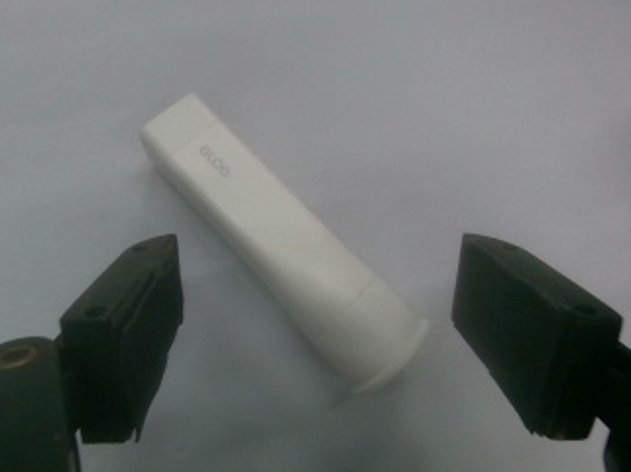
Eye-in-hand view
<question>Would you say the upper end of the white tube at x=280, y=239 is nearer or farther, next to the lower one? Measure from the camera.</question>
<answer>farther</answer>
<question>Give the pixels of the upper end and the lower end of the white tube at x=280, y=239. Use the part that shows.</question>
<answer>x=160, y=111 and x=403, y=369</answer>
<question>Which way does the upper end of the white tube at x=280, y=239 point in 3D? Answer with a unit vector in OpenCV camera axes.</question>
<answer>(-0.69, -0.72, 0.12)</answer>
